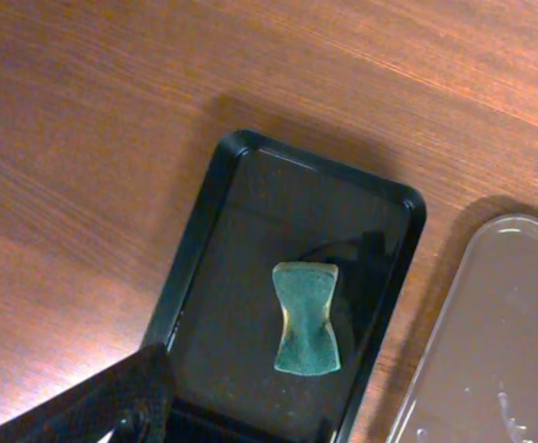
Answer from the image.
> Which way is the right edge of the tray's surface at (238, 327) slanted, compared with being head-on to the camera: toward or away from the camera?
toward the camera
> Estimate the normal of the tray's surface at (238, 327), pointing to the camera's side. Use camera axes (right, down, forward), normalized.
(-0.25, -0.06, -0.97)
